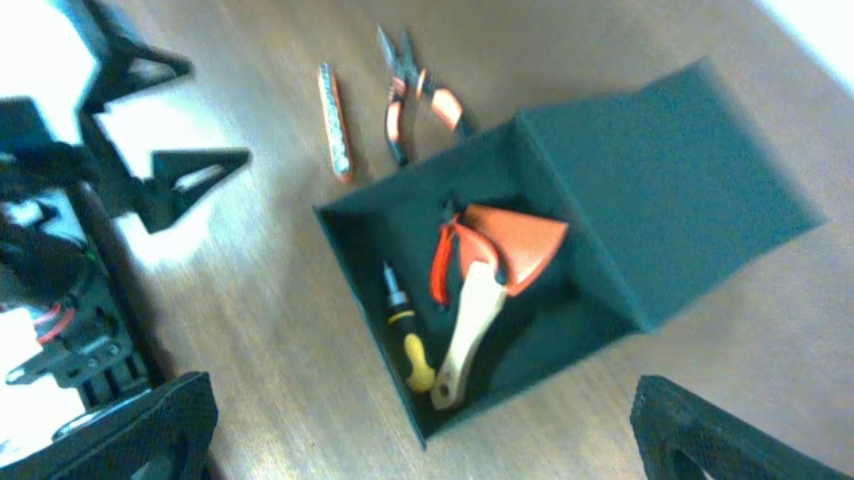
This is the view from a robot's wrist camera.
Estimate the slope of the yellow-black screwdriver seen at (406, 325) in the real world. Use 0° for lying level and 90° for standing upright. 13°
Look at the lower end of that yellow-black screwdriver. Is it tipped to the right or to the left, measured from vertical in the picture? Right
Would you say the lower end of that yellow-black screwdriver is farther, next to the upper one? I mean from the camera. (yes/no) No
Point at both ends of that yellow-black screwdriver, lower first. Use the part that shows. (428, 391) and (384, 263)
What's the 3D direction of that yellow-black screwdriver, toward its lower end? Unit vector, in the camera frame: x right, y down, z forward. [0.33, 0.83, -0.45]
